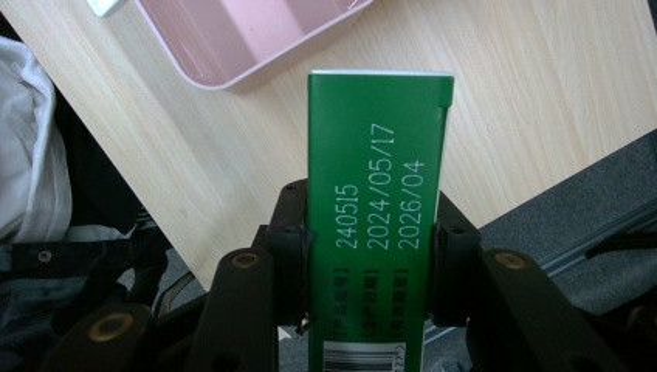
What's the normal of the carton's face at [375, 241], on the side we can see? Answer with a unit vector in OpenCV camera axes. [-0.02, 0.23, -0.97]
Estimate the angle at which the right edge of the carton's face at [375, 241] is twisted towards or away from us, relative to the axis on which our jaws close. 1 degree towards us
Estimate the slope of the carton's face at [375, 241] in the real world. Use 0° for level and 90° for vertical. 7 degrees
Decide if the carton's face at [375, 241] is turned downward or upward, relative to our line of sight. downward
